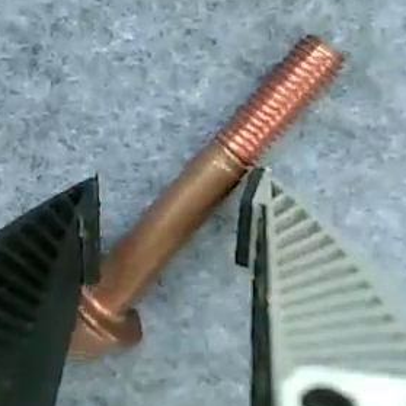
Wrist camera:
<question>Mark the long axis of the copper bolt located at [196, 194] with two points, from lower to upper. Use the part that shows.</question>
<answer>[65, 351] and [324, 42]</answer>
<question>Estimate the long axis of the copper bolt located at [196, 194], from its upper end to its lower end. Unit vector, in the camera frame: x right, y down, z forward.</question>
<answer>x=-0.63, y=0.74, z=0.22</answer>
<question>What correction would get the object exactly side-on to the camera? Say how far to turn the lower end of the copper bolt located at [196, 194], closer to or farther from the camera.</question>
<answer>turn it 14° closer to the camera</answer>
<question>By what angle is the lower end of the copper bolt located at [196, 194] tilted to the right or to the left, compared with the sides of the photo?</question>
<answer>40° left</answer>
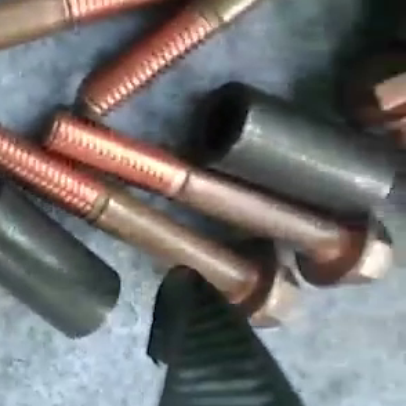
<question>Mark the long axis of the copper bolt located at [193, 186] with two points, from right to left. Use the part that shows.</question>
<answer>[363, 257] and [50, 126]</answer>
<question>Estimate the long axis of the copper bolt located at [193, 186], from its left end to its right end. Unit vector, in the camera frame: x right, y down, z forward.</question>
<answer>x=0.81, y=0.35, z=0.47</answer>
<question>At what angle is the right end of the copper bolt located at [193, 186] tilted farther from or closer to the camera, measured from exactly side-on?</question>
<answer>28° farther</answer>
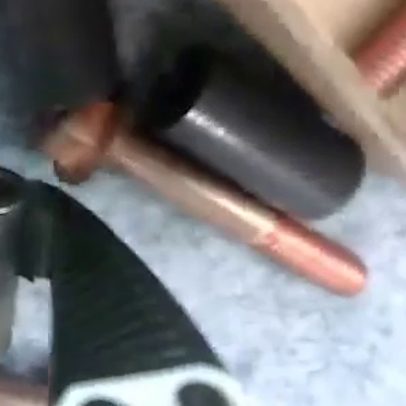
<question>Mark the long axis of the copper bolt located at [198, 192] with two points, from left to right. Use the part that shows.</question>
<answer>[58, 115] and [365, 284]</answer>
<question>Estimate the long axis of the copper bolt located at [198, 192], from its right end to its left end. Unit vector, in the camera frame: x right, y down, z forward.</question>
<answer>x=-0.78, y=-0.42, z=-0.47</answer>
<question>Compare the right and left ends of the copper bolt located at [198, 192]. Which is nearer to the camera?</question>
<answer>left</answer>
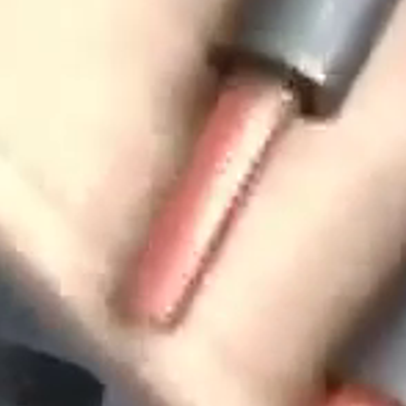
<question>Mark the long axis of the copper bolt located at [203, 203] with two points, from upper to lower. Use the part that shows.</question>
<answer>[271, 75] and [139, 325]</answer>
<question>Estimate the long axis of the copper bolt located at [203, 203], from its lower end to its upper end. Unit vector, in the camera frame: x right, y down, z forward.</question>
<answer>x=0.45, y=-0.87, z=0.21</answer>
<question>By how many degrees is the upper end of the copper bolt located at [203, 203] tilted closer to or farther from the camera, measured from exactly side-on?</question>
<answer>12° farther</answer>
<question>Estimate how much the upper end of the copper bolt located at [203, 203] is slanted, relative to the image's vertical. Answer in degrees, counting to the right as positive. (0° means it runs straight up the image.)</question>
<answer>28</answer>
